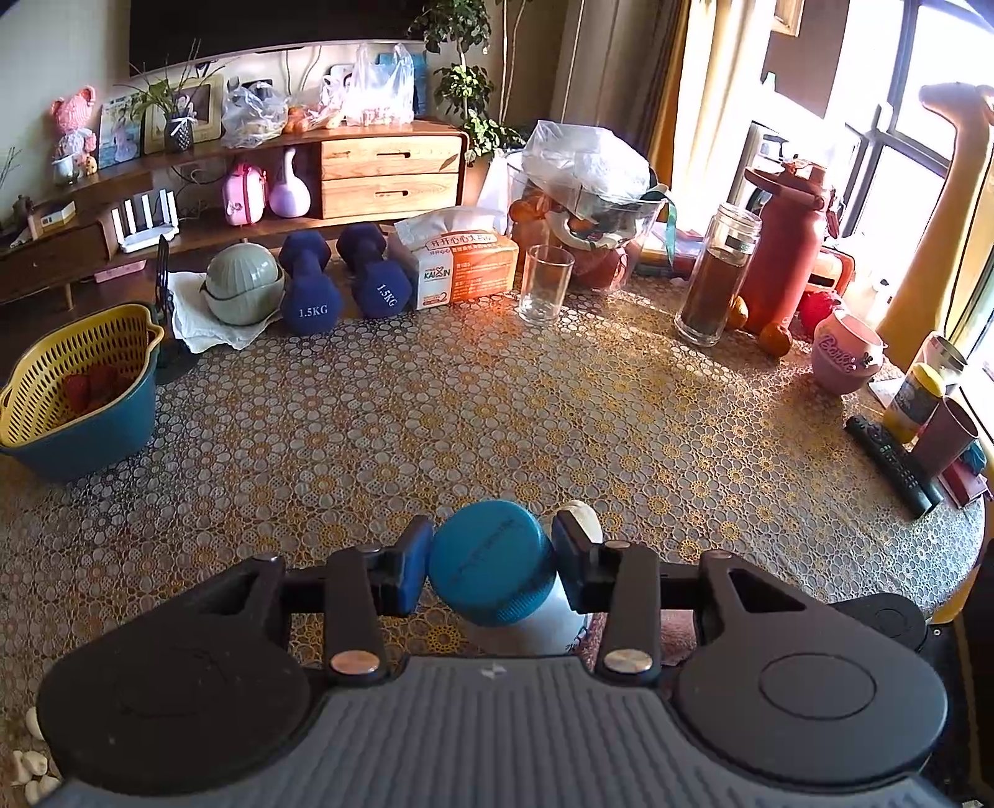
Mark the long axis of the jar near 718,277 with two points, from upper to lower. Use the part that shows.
740,208 and 694,345

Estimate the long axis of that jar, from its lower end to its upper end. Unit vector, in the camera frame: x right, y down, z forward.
[0.07, -0.72, -0.69]

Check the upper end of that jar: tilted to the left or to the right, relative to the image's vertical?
To the right.

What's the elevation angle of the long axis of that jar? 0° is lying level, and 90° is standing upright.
86 degrees.

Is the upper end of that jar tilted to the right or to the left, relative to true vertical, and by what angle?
2 degrees to the left.

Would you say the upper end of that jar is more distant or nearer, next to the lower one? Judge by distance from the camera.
Nearer.

